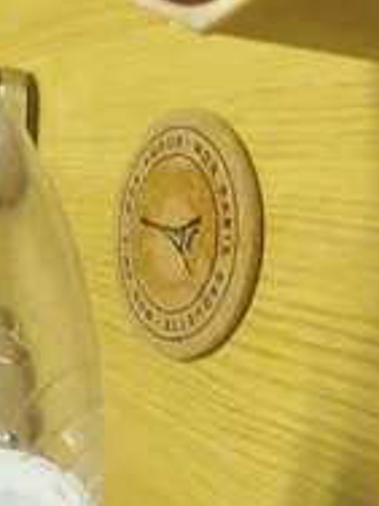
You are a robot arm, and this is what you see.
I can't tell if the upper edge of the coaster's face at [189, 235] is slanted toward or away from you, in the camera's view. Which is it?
Away

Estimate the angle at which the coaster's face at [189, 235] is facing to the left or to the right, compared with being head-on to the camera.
57 degrees left

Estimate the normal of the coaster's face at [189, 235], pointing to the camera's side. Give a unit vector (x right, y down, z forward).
[-0.83, -0.09, -0.55]

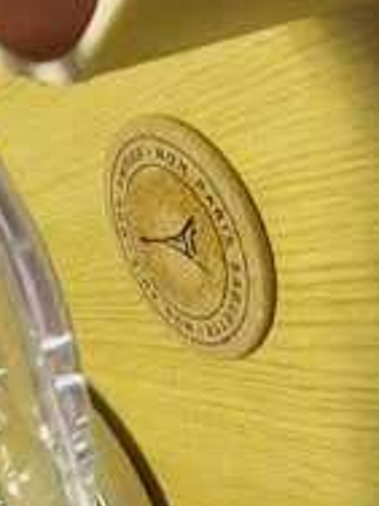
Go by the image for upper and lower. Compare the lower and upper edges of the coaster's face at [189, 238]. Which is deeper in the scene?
Lower

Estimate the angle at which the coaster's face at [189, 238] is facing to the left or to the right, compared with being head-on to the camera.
59 degrees left

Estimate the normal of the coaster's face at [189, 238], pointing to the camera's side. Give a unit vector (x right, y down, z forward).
[-0.83, 0.26, -0.50]

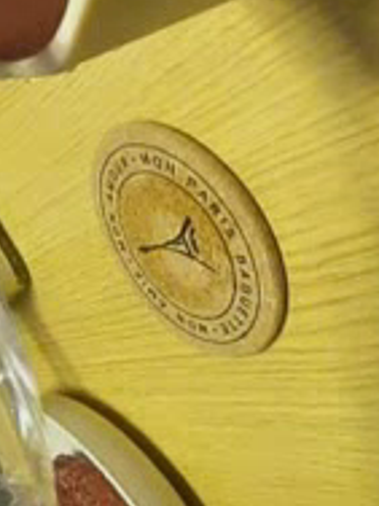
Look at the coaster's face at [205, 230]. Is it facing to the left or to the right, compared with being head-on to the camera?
Left

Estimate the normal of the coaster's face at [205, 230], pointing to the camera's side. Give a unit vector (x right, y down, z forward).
[-0.75, 0.43, -0.50]

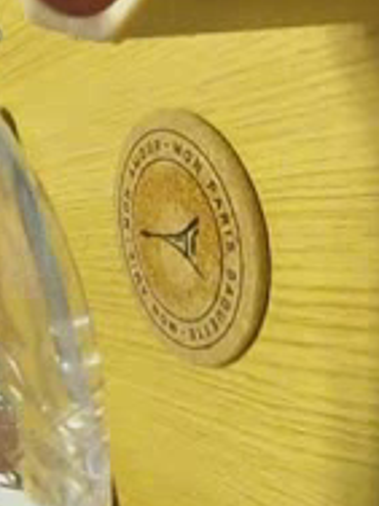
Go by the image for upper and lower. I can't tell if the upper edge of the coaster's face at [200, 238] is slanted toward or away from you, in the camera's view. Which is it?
Toward

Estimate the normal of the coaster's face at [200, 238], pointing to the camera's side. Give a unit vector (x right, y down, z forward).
[-0.85, 0.09, -0.51]

